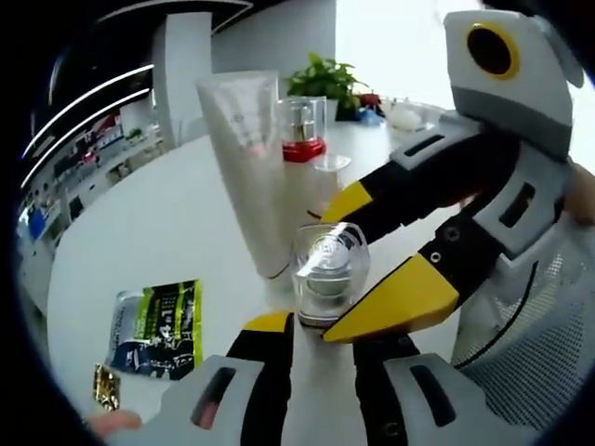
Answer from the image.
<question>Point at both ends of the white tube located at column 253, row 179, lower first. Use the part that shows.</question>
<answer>column 283, row 289 and column 236, row 69</answer>
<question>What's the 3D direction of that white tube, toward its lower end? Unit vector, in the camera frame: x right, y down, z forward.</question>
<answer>x=0.11, y=0.80, z=0.58</answer>
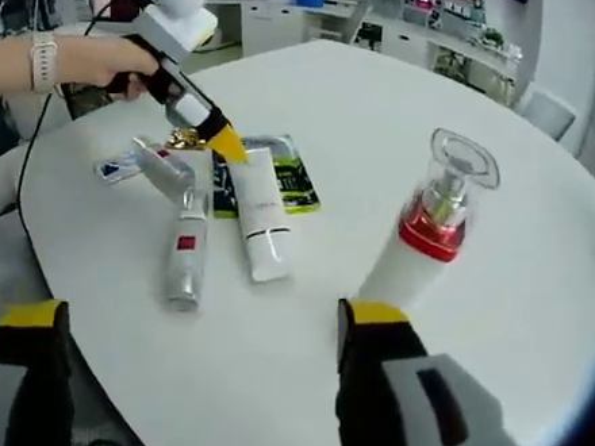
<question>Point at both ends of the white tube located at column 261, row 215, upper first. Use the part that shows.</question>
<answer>column 249, row 150 and column 272, row 280</answer>
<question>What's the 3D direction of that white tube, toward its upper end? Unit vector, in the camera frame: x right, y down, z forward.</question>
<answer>x=-0.22, y=-0.71, z=0.67</answer>
